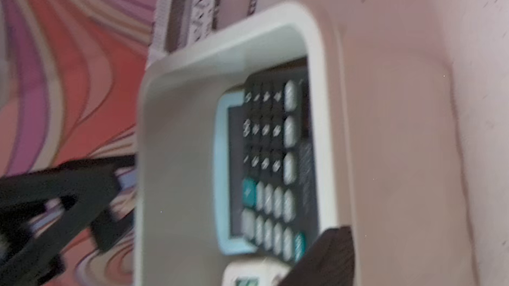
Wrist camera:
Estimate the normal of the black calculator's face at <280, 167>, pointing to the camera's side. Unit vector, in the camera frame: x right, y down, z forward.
x=-0.91, y=0.07, z=-0.41
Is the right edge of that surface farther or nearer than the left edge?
Nearer
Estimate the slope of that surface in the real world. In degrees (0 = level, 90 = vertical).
5°
